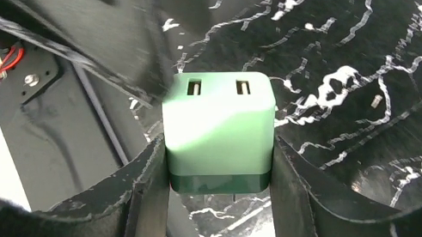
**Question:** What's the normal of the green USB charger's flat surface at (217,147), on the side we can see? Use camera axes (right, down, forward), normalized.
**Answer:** [-0.05, 0.49, -0.87]

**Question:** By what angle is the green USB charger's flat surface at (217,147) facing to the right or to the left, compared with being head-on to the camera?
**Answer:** left by 2°

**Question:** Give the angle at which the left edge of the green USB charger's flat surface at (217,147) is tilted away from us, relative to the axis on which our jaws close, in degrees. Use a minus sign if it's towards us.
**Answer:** 1

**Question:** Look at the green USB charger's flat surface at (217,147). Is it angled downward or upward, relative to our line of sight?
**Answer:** down

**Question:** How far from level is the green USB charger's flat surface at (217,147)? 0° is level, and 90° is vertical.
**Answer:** 40°

